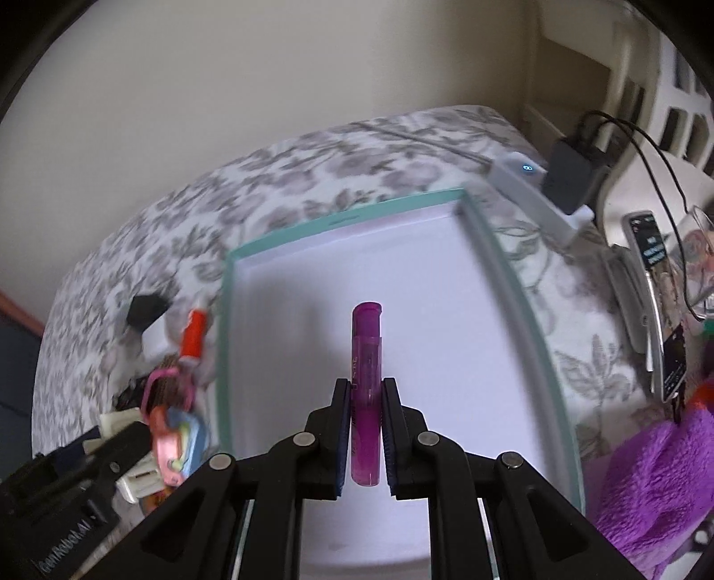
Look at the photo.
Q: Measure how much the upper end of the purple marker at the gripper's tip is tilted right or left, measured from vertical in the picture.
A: 0 degrees.
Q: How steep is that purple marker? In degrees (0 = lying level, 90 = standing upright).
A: 12 degrees.
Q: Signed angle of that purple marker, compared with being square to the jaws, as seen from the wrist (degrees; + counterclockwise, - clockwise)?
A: 1
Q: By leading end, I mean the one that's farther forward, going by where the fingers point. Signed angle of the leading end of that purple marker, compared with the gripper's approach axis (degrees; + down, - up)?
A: -62
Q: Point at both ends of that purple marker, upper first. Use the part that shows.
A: [365, 302] and [367, 486]
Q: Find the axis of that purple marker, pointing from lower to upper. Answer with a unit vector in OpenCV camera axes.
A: (0.00, -0.95, 0.31)
